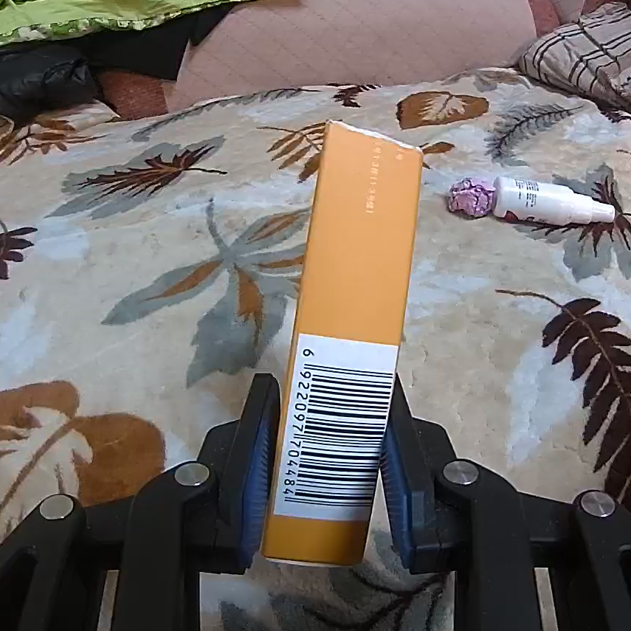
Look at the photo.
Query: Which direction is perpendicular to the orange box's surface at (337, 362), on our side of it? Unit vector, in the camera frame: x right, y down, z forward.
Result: x=0.13, y=0.03, z=-0.99
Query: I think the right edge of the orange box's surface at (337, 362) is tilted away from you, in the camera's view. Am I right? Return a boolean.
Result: True
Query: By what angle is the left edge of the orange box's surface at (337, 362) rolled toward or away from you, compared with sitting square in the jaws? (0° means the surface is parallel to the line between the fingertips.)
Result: 8 degrees toward.
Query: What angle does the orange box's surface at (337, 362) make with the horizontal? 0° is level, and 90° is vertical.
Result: 49 degrees.
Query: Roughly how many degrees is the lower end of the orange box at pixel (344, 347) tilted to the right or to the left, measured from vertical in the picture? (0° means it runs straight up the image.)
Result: 9 degrees left.
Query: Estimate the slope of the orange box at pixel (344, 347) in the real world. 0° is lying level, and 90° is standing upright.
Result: 46 degrees.
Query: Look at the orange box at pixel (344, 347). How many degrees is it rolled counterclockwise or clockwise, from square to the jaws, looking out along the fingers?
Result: 9 degrees CW.
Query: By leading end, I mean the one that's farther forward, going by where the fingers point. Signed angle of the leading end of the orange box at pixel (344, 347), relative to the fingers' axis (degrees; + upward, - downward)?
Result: 69
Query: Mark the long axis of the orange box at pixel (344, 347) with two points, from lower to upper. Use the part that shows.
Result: (306, 565) and (377, 127)
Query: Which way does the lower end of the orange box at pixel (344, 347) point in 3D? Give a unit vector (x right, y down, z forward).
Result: x=-0.16, y=0.99, z=0.01
